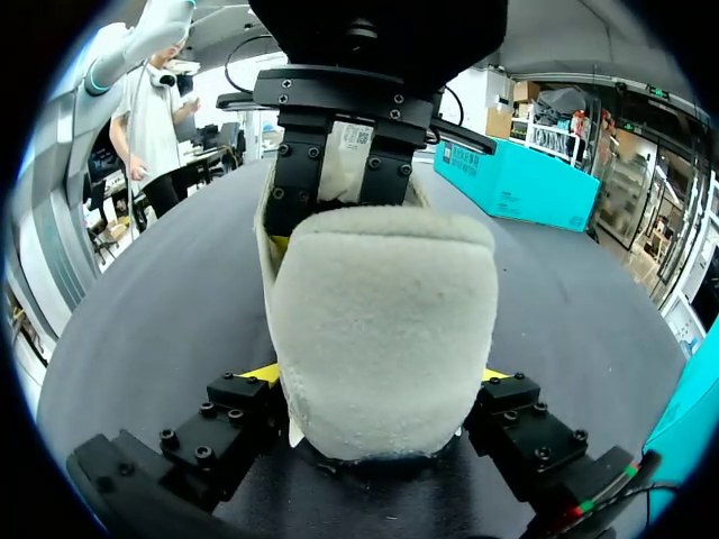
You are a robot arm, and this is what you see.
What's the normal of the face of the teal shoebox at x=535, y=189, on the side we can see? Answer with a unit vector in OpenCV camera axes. (0.00, 0.60, -0.80)
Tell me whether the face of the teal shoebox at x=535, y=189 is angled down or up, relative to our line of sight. down
